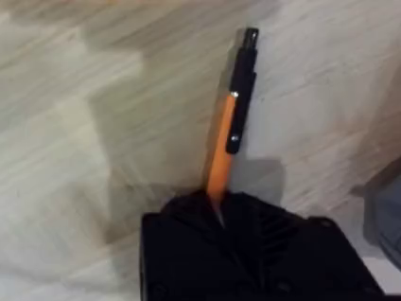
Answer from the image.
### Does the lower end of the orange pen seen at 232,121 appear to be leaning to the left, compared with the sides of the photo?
yes

